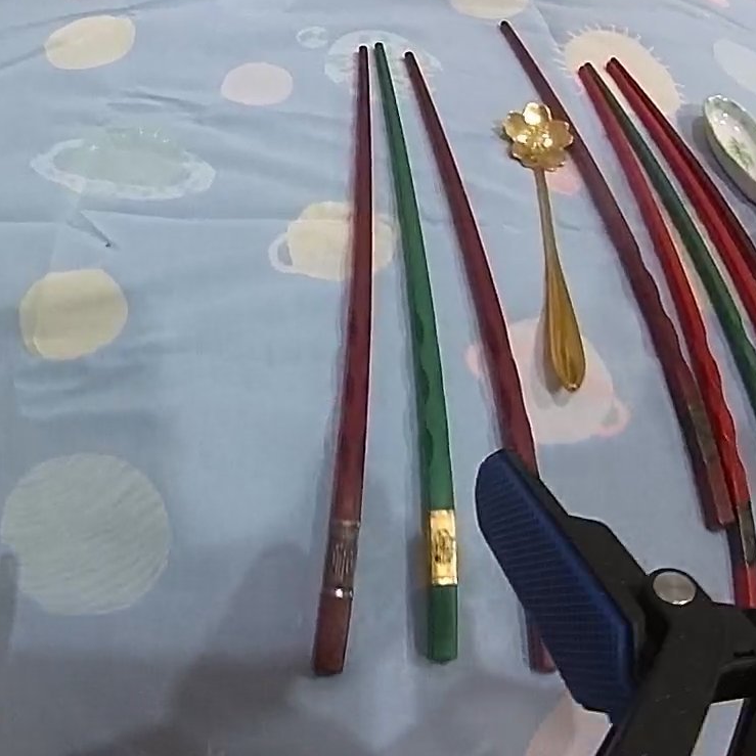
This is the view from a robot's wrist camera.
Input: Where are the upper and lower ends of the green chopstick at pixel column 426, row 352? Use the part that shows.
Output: column 376, row 43 and column 440, row 662
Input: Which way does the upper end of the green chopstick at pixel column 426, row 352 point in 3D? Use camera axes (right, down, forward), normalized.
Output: x=-0.06, y=-0.90, z=0.43
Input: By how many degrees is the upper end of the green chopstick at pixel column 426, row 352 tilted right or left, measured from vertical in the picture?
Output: left by 6°
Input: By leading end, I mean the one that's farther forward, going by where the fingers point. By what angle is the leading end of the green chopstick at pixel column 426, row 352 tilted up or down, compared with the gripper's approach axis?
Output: up by 40°
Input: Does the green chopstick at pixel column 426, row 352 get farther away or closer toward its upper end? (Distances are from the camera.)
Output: farther away
